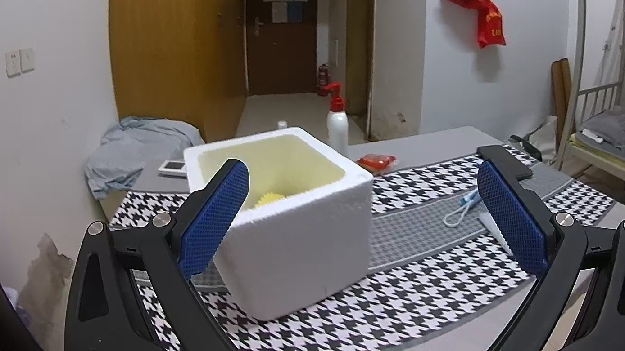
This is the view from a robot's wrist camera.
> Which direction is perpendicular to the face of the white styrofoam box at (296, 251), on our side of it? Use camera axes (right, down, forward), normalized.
x=0.48, y=0.43, z=-0.77
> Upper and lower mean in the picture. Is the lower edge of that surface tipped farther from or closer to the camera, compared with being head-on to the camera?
Farther from the camera
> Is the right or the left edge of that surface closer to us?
The left edge
